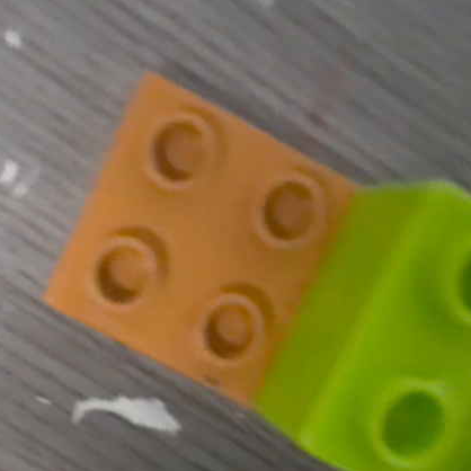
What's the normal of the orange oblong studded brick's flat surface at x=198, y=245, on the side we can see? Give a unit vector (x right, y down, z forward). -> x=0.29, y=0.00, z=-0.96
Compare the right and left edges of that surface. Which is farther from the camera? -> right
